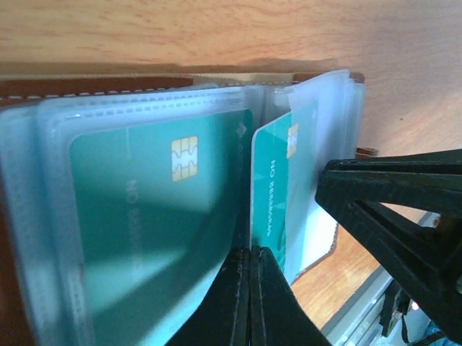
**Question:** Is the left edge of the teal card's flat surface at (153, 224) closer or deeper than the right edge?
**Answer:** Closer

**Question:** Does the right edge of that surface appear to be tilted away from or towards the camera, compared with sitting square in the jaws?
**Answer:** Away

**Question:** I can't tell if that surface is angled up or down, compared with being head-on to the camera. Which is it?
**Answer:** Down

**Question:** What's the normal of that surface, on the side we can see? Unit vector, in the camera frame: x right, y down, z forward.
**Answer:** [0.71, 0.28, -0.65]

